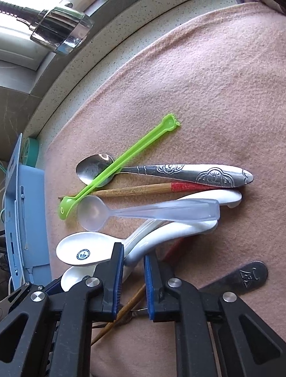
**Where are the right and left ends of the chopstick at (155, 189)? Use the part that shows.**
(220, 185) and (90, 194)

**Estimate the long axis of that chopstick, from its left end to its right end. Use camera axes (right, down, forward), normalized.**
[0.78, -0.07, -0.62]

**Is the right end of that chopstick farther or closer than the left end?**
Closer.

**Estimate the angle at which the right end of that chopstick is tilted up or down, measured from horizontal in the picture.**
4 degrees up.

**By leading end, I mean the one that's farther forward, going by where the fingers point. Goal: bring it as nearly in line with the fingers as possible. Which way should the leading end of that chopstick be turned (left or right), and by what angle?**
Turn it 49 degrees right.

